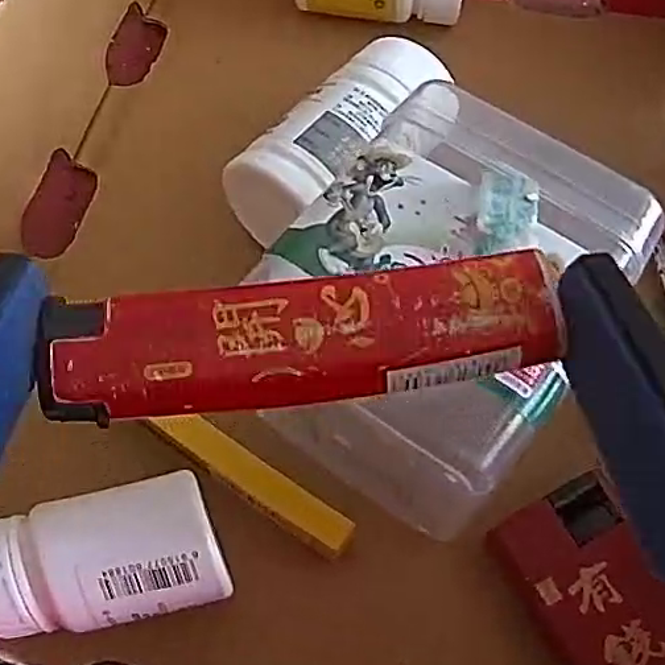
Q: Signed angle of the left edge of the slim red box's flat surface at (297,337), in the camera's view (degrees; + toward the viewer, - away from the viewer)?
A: 0
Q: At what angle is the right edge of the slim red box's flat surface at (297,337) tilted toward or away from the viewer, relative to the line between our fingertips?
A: 1 degree toward the viewer.
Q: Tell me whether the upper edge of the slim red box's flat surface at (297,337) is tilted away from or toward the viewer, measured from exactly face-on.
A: Away from the viewer.
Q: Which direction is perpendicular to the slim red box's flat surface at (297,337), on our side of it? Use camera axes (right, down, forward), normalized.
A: x=0.03, y=-0.34, z=-0.94
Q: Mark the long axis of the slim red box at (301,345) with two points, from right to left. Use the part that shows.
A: (565,303) and (34,366)
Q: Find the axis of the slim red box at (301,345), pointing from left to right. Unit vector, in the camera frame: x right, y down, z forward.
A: x=0.99, y=-0.13, z=0.07
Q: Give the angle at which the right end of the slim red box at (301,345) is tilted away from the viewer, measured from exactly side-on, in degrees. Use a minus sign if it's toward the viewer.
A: 2
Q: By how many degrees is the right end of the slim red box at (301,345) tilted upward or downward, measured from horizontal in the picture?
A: 7 degrees upward.
